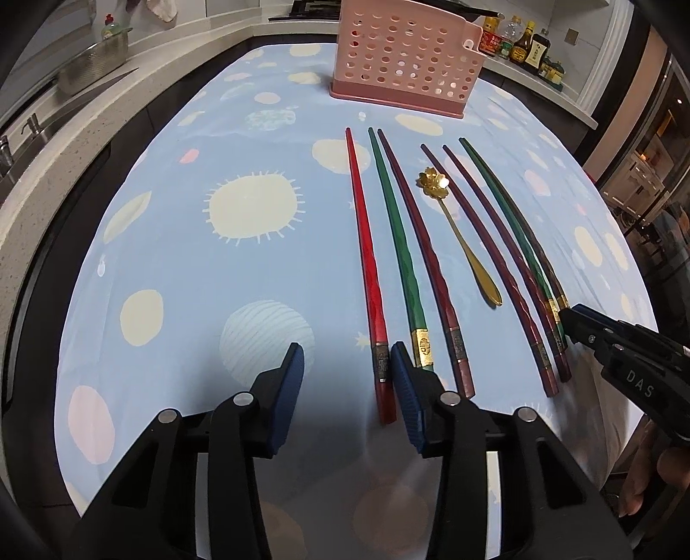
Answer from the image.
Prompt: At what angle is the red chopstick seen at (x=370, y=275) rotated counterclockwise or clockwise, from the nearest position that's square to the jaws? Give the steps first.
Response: Ends: upper (x=347, y=127); lower (x=387, y=424)
Axis, lower to upper (right, down, forward): [-0.07, -0.88, 0.47]
Fingers: [-0.01, -0.27, 0.96]
Result: 6° counterclockwise.

